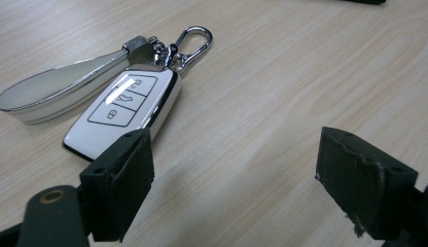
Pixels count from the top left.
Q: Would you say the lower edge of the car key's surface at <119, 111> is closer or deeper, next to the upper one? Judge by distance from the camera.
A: Closer
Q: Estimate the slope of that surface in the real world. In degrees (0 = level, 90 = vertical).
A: 1°
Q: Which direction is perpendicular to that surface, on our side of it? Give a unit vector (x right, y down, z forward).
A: (-0.04, -0.42, -0.91)
